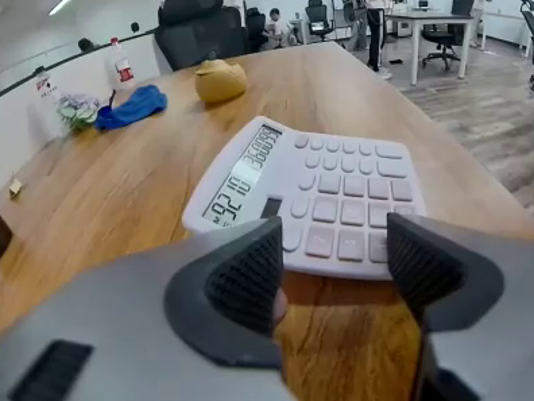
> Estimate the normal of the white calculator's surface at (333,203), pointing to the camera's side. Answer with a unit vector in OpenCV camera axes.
x=-0.18, y=-0.53, z=-0.83
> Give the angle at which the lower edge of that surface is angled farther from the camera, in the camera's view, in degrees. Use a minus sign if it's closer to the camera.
-31
